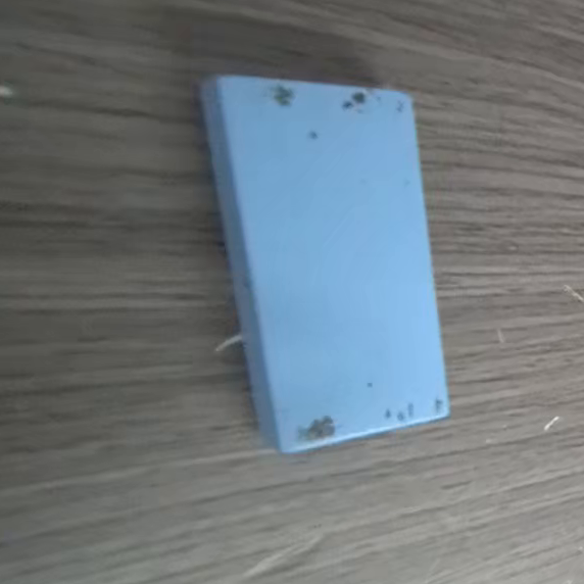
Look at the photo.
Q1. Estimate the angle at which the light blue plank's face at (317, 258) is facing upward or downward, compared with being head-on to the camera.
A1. 0 degrees

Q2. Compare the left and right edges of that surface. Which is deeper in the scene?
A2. the right edge

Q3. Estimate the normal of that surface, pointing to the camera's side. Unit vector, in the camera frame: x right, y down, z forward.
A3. (0.19, 0.04, -0.98)

